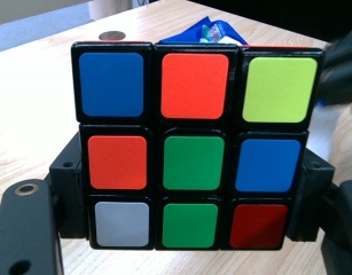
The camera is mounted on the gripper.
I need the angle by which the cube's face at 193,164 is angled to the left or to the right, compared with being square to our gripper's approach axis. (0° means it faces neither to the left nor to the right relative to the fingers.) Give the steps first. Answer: Normal (right, down, forward): (0.03, 0.35, -0.94)
Fingers: (-0.09, -0.30, 0.95)
Result: 3° left.
